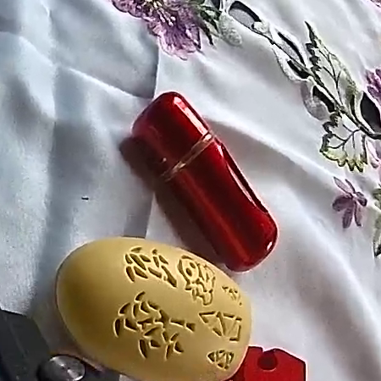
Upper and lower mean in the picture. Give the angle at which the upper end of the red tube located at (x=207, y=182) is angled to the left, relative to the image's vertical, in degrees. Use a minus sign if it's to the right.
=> 35
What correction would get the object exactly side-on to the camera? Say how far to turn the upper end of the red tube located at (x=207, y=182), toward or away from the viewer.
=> turn it away from the viewer by 8°
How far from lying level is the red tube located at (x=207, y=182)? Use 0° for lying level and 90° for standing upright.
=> 3°
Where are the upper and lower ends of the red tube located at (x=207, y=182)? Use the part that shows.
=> (x=148, y=105) and (x=259, y=262)
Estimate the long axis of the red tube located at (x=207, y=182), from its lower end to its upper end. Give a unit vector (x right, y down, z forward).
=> [-0.62, -0.78, -0.12]
